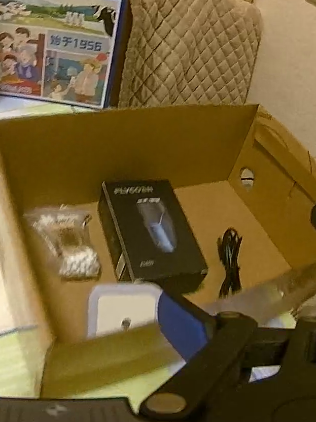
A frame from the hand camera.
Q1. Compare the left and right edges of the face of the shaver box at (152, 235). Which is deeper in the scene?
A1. The right edge.

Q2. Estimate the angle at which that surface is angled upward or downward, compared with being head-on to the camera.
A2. Upward by 40 deg.

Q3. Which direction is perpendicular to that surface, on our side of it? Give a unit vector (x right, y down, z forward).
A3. [0.26, -0.67, -0.69]

